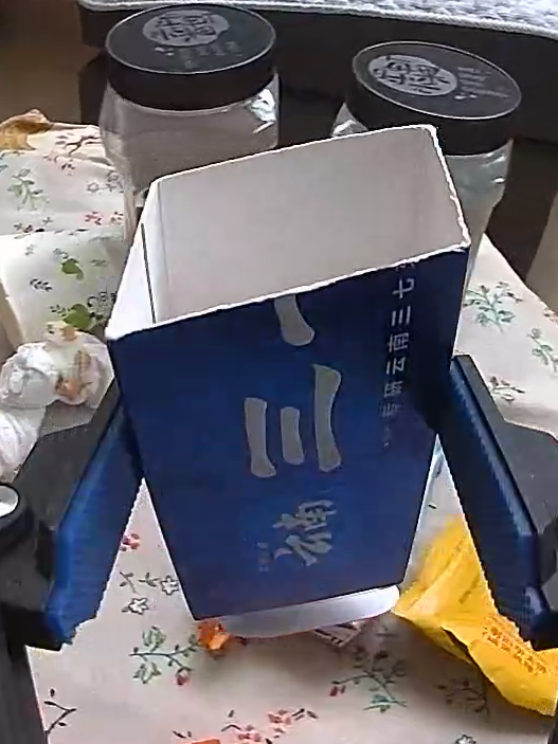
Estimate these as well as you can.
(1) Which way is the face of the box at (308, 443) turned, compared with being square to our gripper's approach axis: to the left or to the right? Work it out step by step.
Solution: Normal (right, down, forward): (0.17, 0.63, -0.76)
Fingers: (0.01, -0.48, 0.87)
Result: to the right
